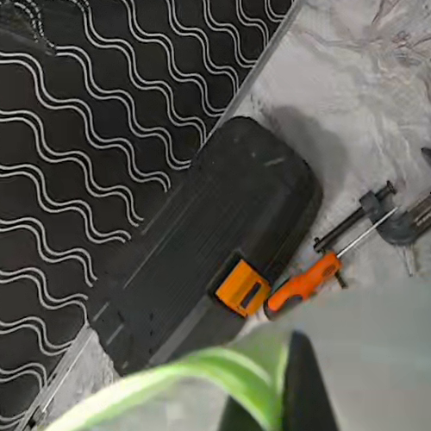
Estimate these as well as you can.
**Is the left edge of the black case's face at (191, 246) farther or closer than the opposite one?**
farther

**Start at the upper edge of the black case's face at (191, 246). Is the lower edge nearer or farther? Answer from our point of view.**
nearer

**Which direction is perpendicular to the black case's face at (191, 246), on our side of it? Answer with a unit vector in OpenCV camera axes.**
(-0.55, -0.43, -0.72)

